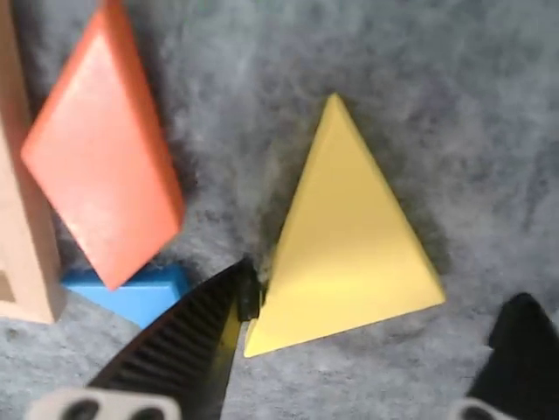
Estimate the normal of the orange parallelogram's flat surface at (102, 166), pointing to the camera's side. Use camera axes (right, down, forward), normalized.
x=-0.04, y=0.70, z=-0.71
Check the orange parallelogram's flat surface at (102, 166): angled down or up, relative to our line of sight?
down
